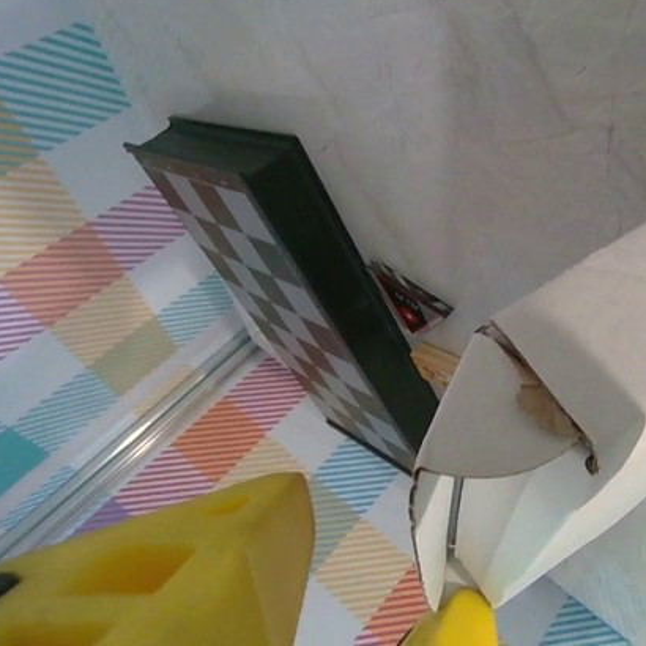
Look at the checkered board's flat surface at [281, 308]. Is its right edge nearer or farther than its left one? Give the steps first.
Normal (right, down, forward): x=-0.70, y=0.66, z=-0.27
Result: Nearer

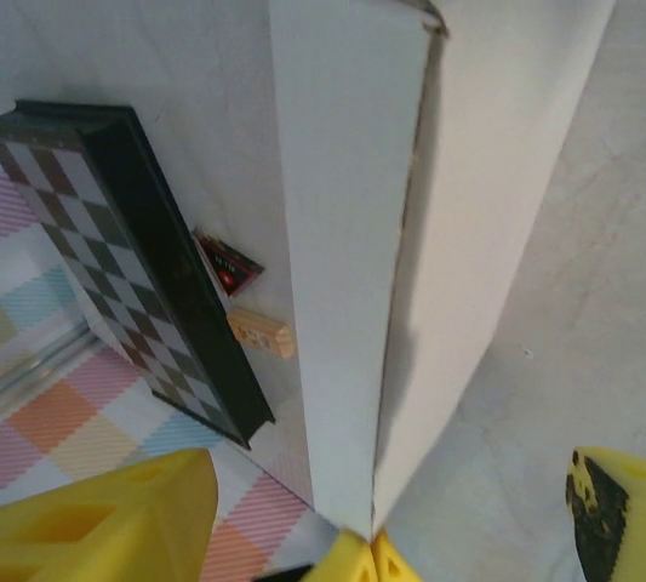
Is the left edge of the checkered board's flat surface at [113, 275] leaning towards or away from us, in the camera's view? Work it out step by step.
Normal (right, down, forward): x=-0.60, y=0.58, z=-0.55
Result: Away

